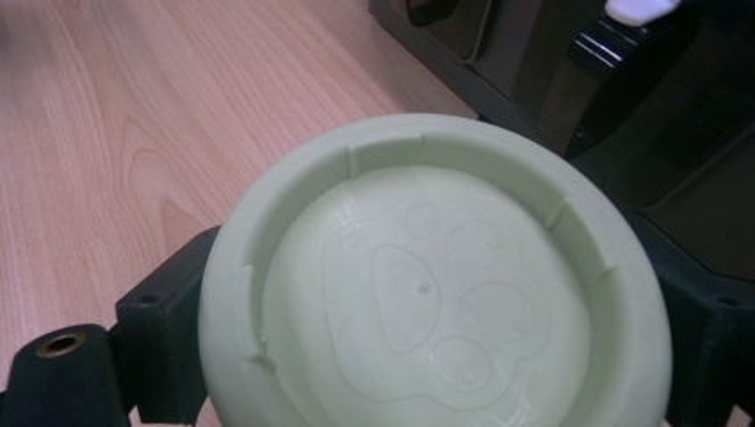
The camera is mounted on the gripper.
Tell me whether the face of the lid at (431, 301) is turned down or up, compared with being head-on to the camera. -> up
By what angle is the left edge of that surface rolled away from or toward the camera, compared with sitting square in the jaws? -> toward the camera by 1 degree
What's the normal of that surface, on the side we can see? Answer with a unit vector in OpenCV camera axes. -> [0.02, -0.47, -0.88]
